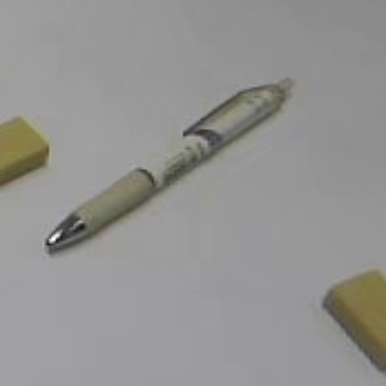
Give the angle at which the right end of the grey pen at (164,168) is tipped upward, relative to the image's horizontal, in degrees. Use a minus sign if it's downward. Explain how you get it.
Ends: right (290,80); left (47,250)
Result: 35
